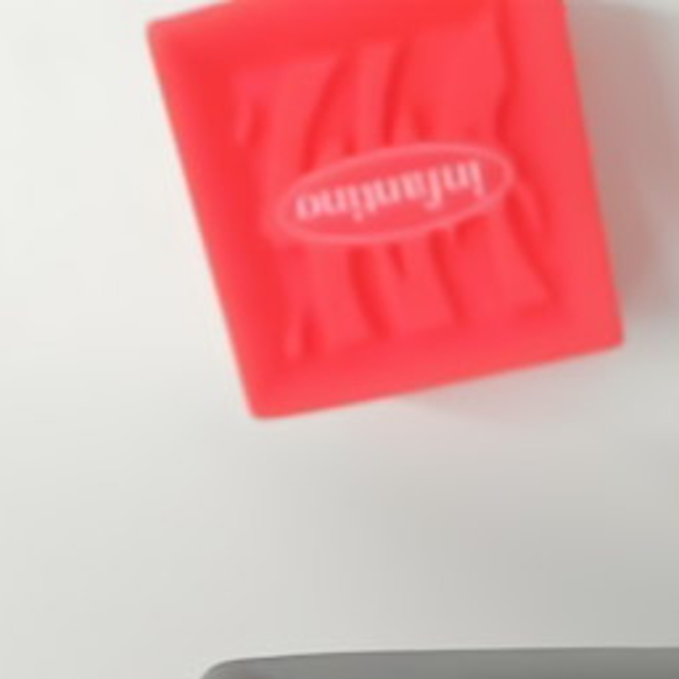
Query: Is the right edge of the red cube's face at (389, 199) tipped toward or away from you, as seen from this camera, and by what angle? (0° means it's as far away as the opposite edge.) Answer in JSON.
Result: {"direction": "toward", "degrees": 6}
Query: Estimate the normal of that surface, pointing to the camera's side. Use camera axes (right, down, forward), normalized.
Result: (-0.14, 0.10, -0.98)
